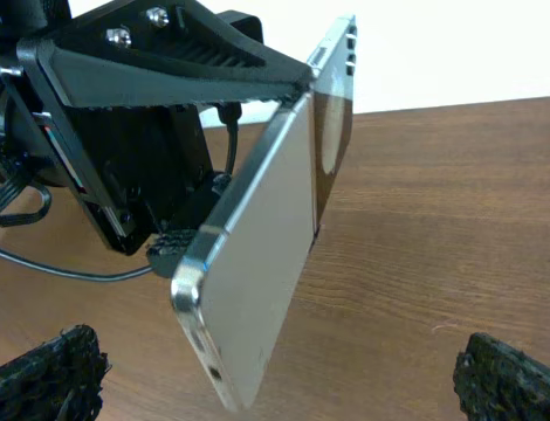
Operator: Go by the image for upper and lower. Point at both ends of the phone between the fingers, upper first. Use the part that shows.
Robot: (369, 25) and (177, 384)
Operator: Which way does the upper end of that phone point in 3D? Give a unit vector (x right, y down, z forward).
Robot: [0.35, -0.67, 0.65]
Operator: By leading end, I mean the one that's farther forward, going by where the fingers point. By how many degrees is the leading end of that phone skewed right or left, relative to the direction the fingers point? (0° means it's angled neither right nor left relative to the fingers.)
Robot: Right by 20 degrees.
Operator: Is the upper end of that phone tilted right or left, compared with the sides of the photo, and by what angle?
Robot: Right by 28 degrees.
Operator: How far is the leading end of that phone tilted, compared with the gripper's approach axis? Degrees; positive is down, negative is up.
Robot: -21
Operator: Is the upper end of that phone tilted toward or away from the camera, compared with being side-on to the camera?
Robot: Away.
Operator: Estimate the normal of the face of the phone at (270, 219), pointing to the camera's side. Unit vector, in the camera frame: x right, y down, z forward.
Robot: [0.93, 0.15, -0.33]
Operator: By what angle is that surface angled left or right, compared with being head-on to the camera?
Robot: Right by 70 degrees.
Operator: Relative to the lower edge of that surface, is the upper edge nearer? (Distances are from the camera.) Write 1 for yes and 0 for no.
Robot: 1
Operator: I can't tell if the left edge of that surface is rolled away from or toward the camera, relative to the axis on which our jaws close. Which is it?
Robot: Toward.
